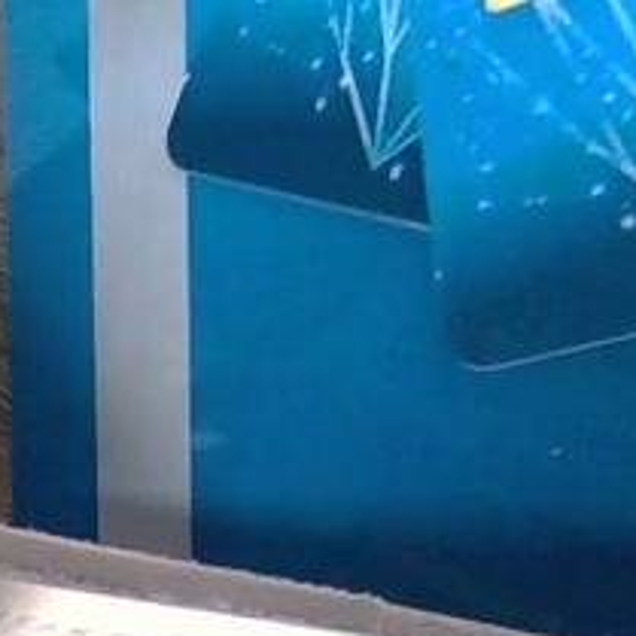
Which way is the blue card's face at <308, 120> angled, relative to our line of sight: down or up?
Up
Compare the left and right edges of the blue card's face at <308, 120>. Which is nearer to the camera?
The right edge
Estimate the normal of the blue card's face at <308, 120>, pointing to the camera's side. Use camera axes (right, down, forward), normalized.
x=-0.36, y=-0.15, z=-0.92
